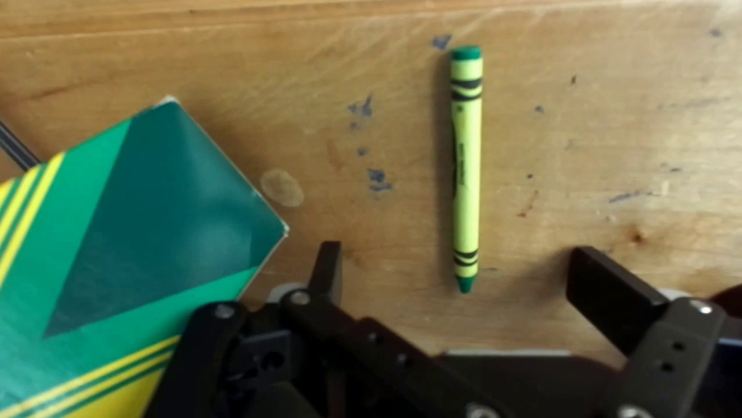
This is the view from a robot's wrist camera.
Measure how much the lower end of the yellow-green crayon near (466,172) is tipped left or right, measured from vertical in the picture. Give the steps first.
Ends: lower (465,293); upper (468,45)
Result: 1 deg left.
